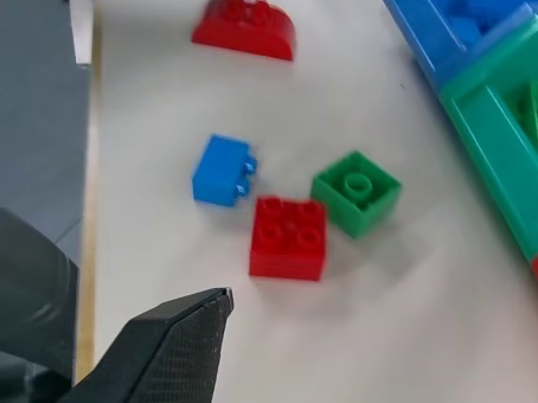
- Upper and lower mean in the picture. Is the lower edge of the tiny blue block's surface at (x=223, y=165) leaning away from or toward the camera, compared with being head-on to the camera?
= toward
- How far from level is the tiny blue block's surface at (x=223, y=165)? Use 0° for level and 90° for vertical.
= 2°
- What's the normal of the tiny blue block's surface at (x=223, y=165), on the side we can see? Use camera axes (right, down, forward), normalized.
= (0.11, -0.67, -0.74)
